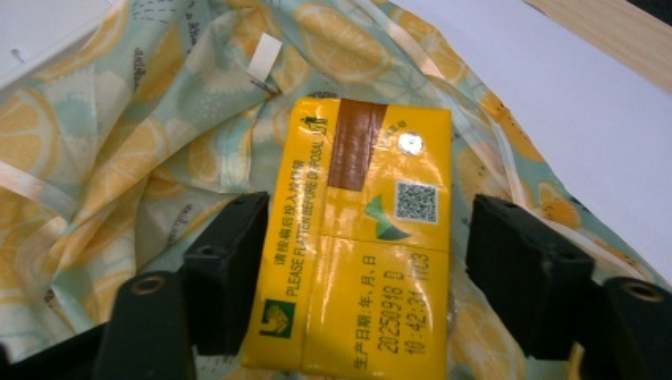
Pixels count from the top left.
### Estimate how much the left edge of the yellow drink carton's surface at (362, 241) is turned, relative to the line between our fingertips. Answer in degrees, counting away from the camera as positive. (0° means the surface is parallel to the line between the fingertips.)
0

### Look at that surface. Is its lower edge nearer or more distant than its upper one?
nearer

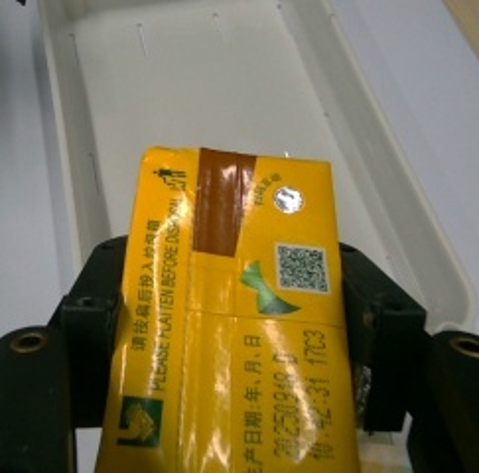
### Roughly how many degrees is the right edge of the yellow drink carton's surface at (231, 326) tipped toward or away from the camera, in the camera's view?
away by 7 degrees

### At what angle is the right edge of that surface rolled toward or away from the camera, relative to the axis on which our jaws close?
0 degrees

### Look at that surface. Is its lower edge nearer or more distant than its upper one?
nearer

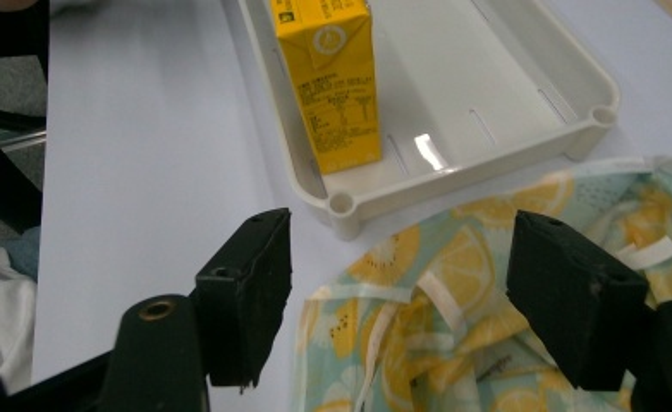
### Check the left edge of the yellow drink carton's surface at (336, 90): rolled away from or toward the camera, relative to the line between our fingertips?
toward

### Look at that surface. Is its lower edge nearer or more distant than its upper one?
more distant

